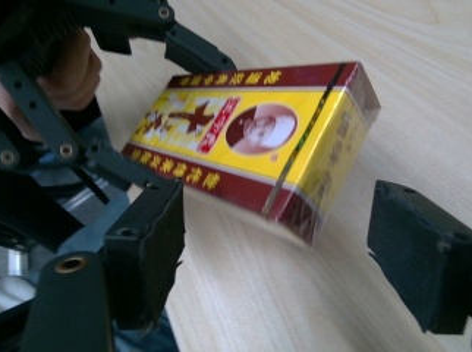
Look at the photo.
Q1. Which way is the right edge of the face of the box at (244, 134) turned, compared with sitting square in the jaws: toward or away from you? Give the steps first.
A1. Normal (right, down, forward): x=-0.59, y=-0.47, z=-0.65
Line between the fingertips: x=1.00, y=0.01, z=-0.02
Result: Toward me

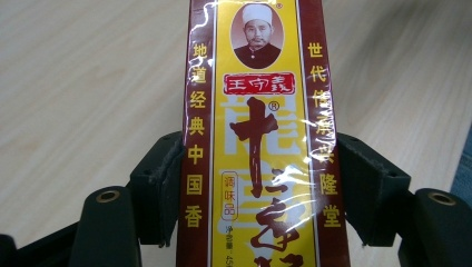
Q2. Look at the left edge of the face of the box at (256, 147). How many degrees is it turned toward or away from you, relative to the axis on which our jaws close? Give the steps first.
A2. Normal (right, down, forward): x=0.00, y=-0.25, z=-0.97
Line between the fingertips: x=1.00, y=0.00, z=0.00
Result: 0 deg

